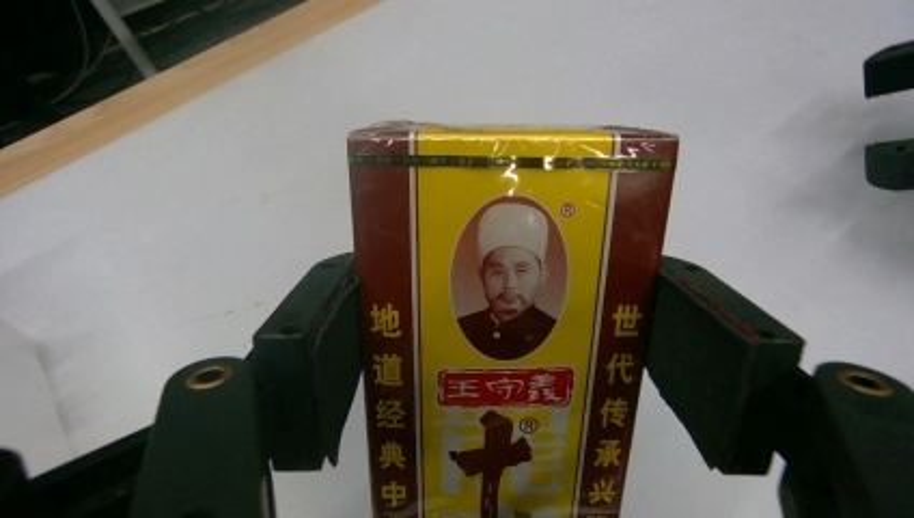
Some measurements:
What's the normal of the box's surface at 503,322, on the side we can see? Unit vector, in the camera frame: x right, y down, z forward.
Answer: x=0.02, y=0.27, z=-0.96
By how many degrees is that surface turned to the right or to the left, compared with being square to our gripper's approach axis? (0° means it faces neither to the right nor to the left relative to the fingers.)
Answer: To the right by 1 deg
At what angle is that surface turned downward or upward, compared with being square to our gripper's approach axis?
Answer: Upward by 2 deg
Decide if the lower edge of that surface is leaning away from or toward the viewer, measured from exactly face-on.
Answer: Away from the viewer
